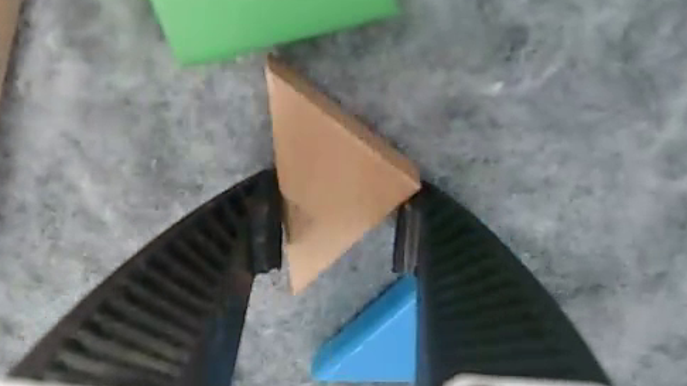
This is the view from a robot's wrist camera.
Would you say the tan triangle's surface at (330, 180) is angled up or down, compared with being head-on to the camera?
down
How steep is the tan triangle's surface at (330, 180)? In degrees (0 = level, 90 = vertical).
3 deg
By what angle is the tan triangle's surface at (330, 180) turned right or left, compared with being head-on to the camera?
7 deg left
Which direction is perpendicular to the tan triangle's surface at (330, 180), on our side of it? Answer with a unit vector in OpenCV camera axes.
[-0.08, 0.55, -0.83]
